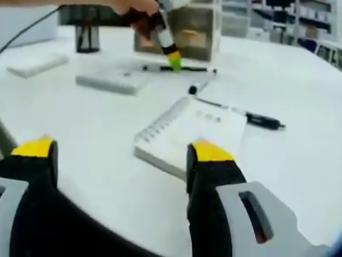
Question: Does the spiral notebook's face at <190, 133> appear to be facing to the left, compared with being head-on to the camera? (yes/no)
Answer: No.

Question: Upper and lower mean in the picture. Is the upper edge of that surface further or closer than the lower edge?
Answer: Further.

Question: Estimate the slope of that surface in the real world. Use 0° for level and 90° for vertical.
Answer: 2 degrees.

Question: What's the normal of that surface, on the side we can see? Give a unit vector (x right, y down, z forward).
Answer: x=0.12, y=-0.78, z=-0.61

